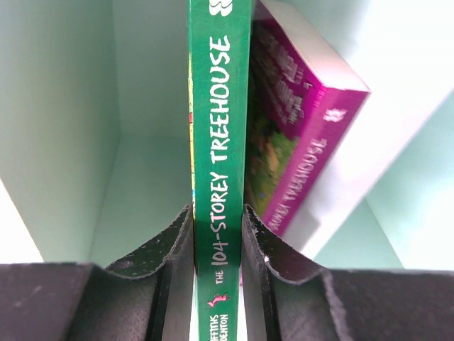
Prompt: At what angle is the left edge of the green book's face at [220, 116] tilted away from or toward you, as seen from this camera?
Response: Toward by 5°

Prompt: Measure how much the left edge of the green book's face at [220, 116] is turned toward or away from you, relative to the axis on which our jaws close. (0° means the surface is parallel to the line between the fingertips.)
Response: Toward by 6°

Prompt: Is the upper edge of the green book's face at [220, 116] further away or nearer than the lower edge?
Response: Nearer

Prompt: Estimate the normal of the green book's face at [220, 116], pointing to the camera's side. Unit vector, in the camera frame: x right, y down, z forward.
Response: x=0.11, y=0.37, z=-0.92

